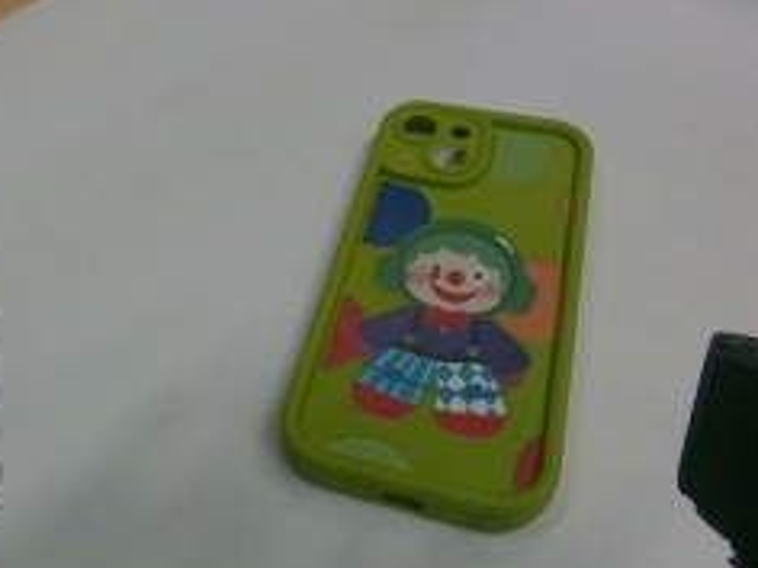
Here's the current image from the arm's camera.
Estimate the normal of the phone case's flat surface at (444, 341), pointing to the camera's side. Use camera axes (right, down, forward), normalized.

[0.04, -0.60, -0.80]

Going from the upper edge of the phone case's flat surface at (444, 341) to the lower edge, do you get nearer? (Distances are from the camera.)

Yes

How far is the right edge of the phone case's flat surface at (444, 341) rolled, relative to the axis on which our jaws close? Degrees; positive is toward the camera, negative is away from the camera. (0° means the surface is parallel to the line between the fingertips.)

5

